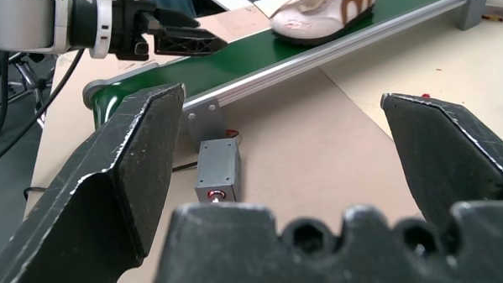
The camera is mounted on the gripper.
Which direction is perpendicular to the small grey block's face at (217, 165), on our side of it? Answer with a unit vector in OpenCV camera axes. [-0.10, -0.67, -0.73]
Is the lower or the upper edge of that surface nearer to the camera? lower
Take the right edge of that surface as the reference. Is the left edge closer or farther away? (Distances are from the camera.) farther away
